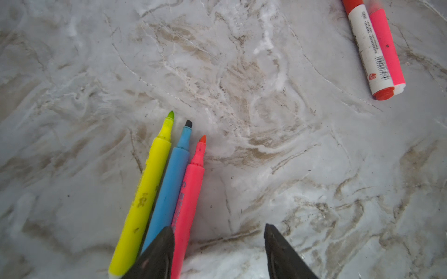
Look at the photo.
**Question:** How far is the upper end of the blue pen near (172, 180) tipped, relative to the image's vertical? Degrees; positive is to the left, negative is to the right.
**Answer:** -17

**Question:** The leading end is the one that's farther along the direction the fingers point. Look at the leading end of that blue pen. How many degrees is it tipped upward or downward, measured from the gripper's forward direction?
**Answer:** 46° up

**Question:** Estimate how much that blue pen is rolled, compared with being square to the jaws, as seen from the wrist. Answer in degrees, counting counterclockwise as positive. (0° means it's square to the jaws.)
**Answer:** -19

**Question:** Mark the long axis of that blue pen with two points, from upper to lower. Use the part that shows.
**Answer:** (190, 121) and (149, 254)

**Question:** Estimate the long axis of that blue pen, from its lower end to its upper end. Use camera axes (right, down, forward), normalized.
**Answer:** x=0.23, y=-0.91, z=0.33

